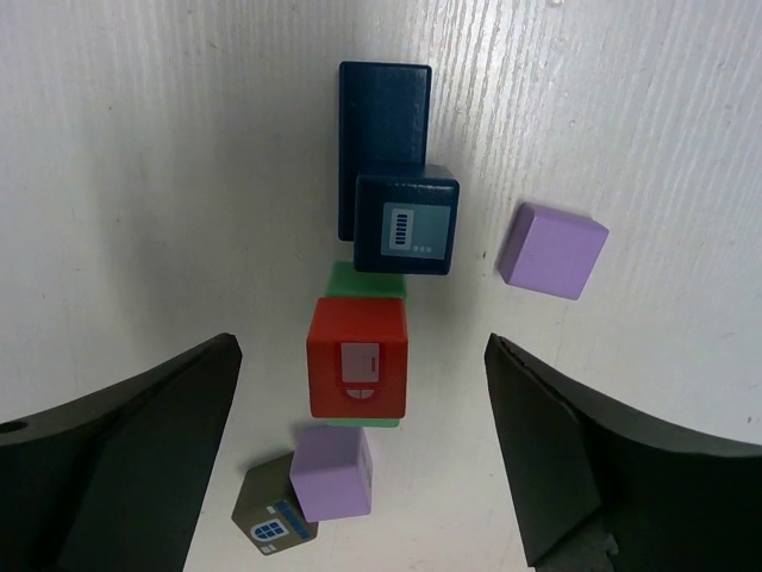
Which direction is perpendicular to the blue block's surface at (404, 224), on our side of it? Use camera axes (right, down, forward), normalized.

x=-0.01, y=0.39, z=-0.92

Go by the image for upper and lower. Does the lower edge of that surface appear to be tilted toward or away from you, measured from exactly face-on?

away from me

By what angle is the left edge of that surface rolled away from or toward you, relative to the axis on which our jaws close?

0°

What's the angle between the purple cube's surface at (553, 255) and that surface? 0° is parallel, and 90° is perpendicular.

1°

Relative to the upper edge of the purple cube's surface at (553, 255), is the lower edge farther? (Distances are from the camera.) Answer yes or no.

yes

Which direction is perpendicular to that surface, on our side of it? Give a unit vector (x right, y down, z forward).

x=-0.01, y=0.38, z=-0.92

